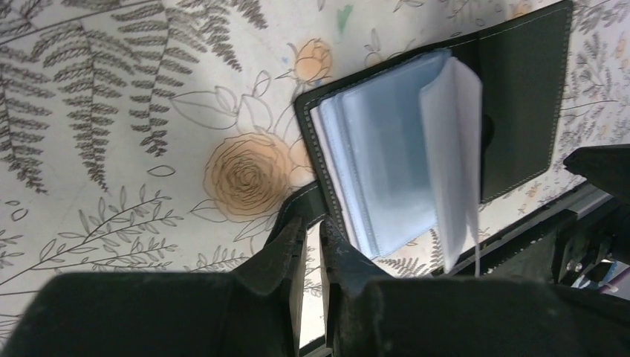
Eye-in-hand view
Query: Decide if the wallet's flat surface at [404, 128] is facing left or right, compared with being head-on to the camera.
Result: Right
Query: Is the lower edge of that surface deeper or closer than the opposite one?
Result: Deeper
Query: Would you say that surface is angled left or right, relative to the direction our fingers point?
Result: Right
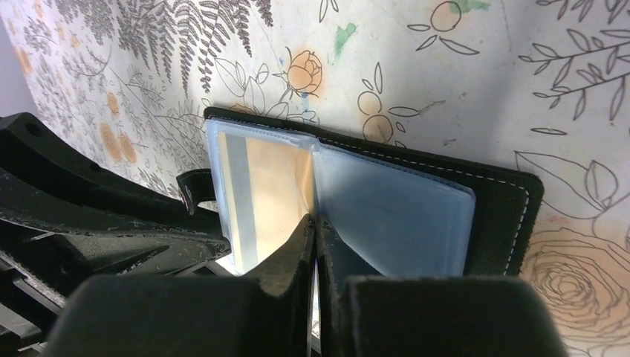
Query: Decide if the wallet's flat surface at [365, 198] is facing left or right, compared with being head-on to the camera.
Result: Left
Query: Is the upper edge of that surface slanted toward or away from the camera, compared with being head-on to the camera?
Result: Toward
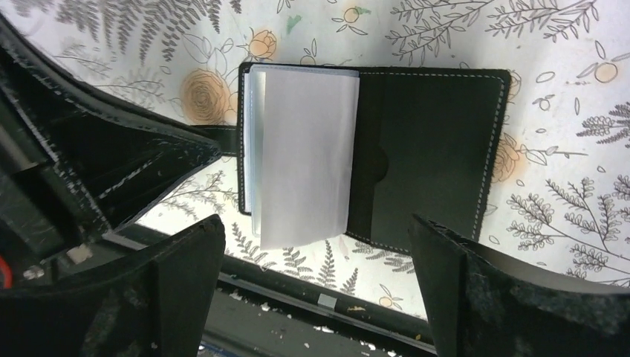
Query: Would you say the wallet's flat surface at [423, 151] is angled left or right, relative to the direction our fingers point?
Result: Left
